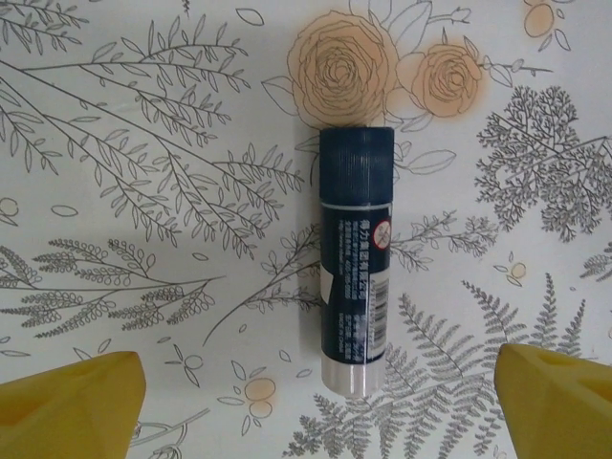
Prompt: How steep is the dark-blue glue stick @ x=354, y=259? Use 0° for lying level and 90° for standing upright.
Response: 0 degrees

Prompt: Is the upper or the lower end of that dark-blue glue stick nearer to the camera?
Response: upper

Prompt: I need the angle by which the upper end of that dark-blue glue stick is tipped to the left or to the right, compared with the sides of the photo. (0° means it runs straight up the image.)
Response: 2 degrees right

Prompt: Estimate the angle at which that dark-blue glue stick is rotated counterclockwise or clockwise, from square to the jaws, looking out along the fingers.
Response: 1 degree CW

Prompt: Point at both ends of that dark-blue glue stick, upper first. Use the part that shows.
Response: x=358, y=127 and x=350, y=396

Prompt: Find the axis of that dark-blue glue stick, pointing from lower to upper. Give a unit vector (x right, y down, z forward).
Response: [0.00, -0.97, -0.25]

